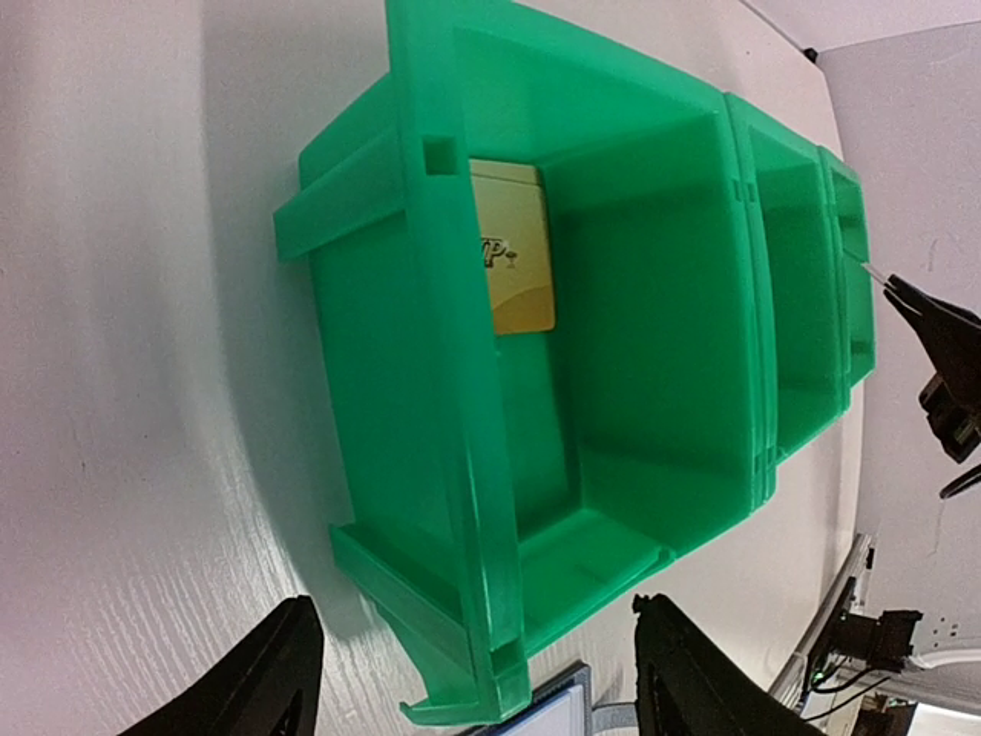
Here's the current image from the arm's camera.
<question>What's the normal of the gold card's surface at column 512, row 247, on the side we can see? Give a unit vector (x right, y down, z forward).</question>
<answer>[0.62, 0.07, -0.78]</answer>
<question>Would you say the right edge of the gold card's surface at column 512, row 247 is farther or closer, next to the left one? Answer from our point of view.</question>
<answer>Farther</answer>
